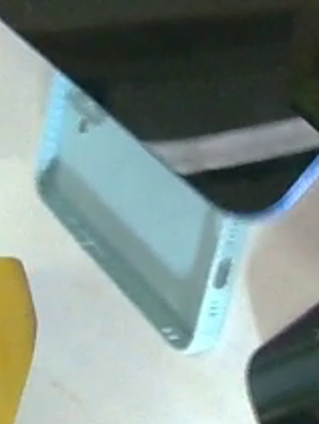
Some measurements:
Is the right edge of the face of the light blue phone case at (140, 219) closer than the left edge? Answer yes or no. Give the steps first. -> Normal (right, down, forward): x=-0.85, y=0.06, z=-0.52
Result: Yes
